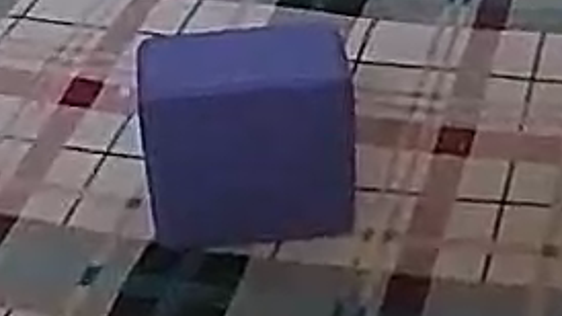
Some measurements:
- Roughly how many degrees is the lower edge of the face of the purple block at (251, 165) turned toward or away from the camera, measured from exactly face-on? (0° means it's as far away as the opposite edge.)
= away from the camera by 38 degrees
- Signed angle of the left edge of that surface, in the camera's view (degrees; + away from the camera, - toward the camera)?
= -3
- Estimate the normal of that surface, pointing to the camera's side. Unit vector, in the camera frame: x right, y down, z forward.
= (0.06, 0.61, -0.79)
